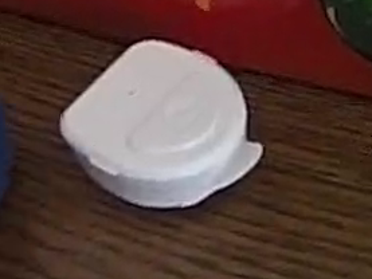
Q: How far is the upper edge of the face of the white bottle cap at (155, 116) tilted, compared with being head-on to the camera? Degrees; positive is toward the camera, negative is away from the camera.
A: -35
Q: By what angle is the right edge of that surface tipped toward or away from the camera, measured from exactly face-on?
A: toward by 9 degrees
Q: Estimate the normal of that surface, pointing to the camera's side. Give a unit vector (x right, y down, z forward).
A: [-0.10, -0.55, -0.83]
